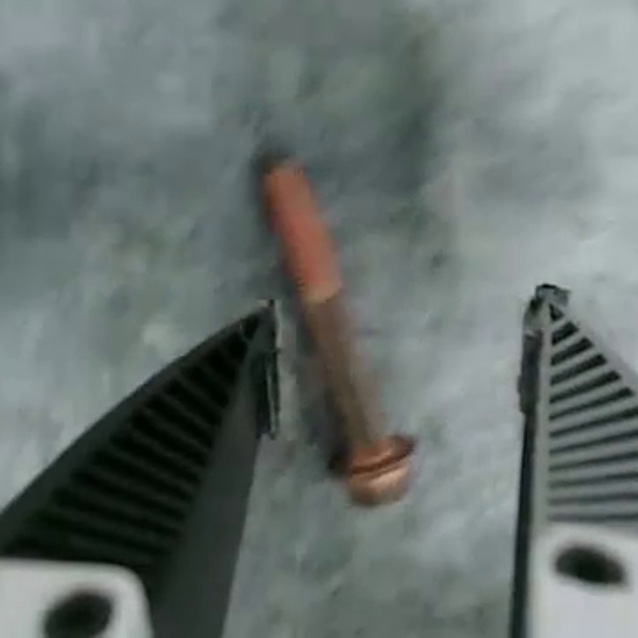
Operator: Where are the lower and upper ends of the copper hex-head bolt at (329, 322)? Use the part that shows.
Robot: (387, 503) and (275, 153)
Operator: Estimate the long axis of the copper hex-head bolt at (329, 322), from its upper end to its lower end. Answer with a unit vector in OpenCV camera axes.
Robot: x=0.30, y=0.94, z=0.18
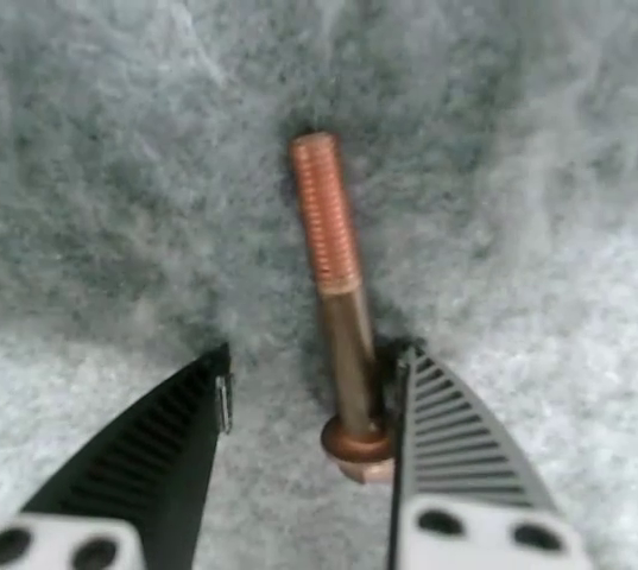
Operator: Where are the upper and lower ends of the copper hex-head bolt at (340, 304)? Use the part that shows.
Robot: (312, 133) and (370, 481)
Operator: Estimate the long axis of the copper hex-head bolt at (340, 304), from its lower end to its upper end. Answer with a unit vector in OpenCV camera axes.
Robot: x=-0.17, y=-0.93, z=-0.34
